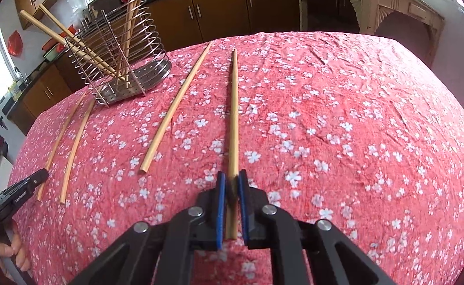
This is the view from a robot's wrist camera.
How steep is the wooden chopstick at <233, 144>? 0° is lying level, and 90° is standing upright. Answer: 1°
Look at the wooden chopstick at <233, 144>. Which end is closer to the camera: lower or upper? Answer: lower
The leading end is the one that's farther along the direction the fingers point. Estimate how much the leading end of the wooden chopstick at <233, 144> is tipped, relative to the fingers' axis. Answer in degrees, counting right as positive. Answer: 2
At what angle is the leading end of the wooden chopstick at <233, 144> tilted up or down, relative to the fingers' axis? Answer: 35° up
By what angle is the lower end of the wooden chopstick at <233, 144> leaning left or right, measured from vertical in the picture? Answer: 1° left
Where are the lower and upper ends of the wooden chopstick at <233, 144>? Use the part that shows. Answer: <231, 239> and <235, 49>
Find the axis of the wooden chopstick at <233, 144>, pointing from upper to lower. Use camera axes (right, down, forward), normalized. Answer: (-0.02, 0.79, -0.61)
